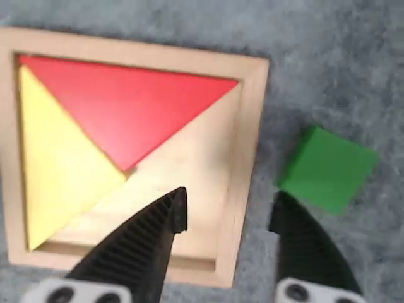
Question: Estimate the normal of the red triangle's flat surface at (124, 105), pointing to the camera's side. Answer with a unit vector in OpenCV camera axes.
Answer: (-0.03, 0.26, -0.96)

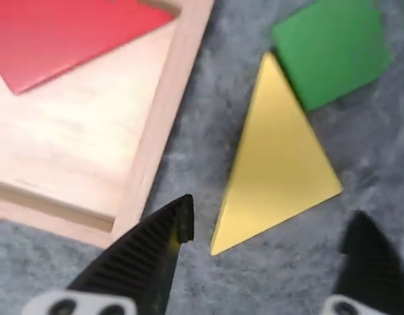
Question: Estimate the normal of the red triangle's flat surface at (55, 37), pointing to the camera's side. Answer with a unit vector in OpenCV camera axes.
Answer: (-0.01, 0.37, -0.93)

